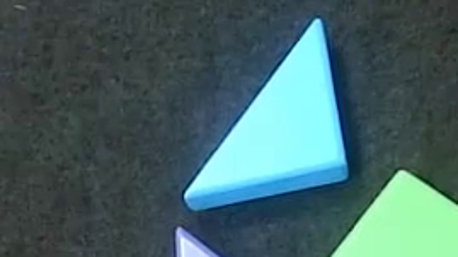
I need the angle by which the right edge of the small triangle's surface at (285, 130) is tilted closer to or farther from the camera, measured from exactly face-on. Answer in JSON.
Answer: {"direction": "closer", "degrees": 12}
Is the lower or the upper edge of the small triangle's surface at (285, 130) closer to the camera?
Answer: Lower
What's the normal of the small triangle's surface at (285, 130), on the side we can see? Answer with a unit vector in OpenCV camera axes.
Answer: (-0.25, -0.48, -0.84)
